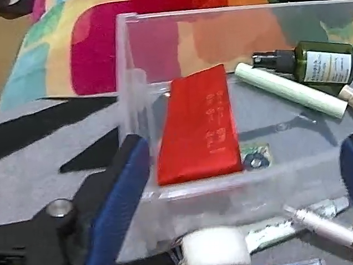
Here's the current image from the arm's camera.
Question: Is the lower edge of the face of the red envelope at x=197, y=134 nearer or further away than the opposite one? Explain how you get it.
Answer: Normal (right, down, forward): (-0.37, -0.72, -0.59)
Result: nearer

